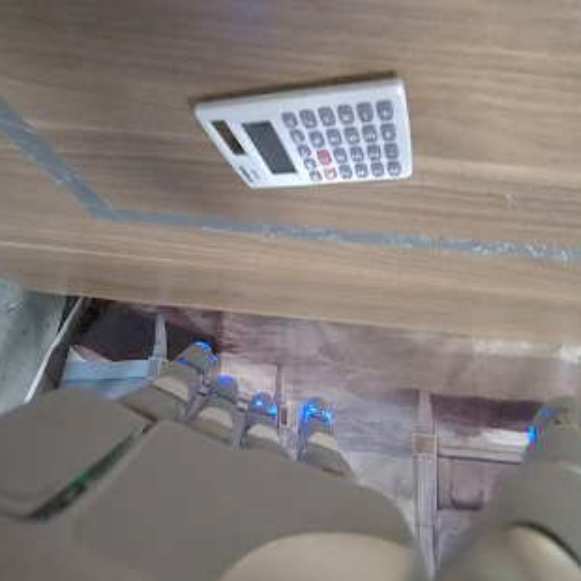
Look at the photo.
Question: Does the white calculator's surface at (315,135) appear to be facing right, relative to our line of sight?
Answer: no

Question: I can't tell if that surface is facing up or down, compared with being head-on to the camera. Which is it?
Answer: down

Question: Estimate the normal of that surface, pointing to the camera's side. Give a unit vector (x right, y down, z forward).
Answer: (-0.12, 0.94, -0.31)

